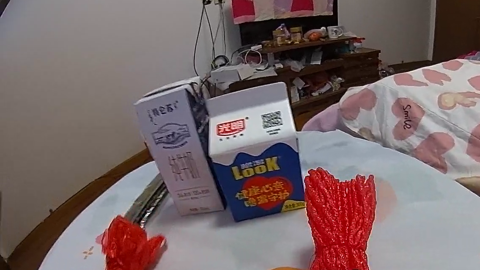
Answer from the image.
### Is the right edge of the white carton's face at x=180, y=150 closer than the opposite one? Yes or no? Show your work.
Normal (right, down, forward): [-0.15, 0.42, -0.90]
Result: yes

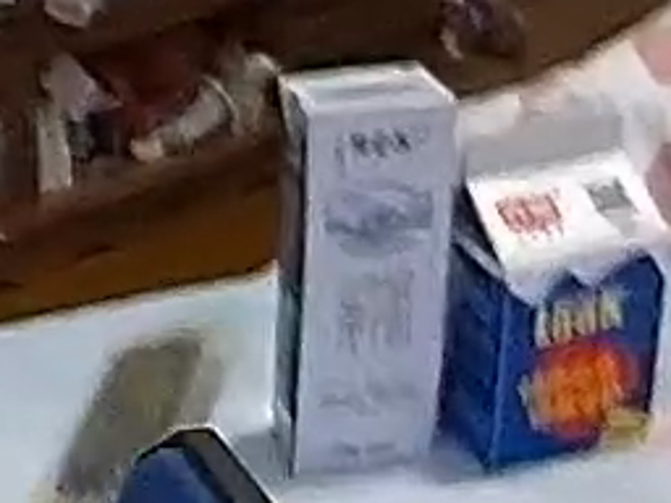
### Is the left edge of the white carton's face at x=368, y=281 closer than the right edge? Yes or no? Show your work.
Normal (right, down, forward): [0.28, 0.34, -0.90]
Result: yes

